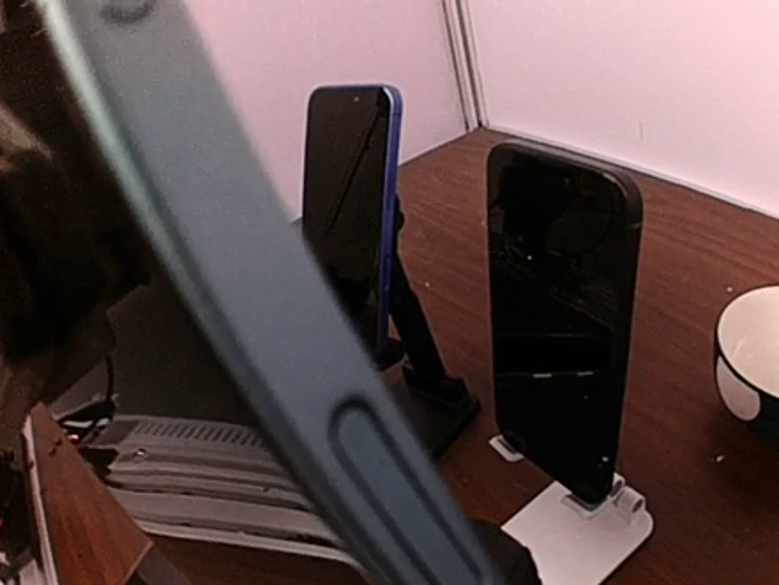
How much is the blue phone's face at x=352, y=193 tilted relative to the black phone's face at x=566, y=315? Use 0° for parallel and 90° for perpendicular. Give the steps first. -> Normal (right, down, forward): x=-0.72, y=0.19, z=-0.67
Other normal: x=-0.84, y=0.33, z=-0.44
Result: 17°
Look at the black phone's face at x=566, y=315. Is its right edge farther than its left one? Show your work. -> Normal (right, down, forward): x=-0.84, y=0.33, z=-0.44
Result: No
